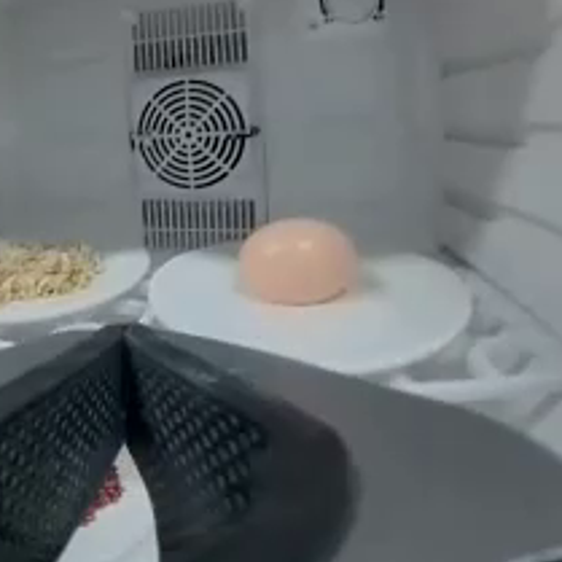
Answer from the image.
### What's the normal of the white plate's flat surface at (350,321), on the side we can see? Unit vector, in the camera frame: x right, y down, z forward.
x=0.05, y=-0.91, z=-0.40

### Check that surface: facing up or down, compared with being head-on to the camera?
up

